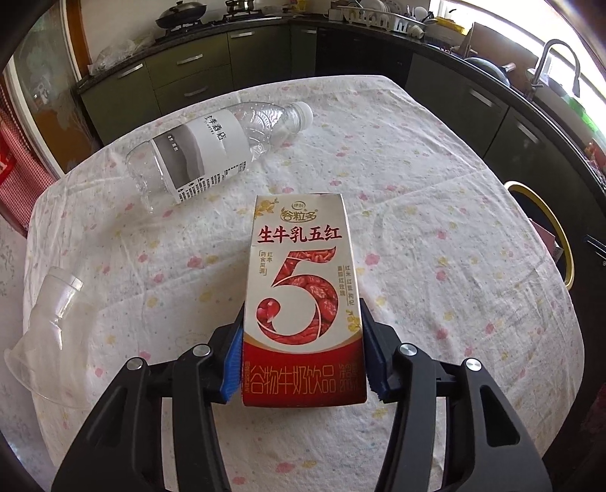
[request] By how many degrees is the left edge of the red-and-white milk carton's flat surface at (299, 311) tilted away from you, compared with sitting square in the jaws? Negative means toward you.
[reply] 2
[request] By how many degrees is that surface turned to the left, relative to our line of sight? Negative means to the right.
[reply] 2
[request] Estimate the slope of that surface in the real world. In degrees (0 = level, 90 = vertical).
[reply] 3°.
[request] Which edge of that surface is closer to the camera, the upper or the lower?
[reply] The lower edge.
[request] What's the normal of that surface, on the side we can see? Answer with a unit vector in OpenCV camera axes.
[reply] [-0.02, -0.53, -0.85]
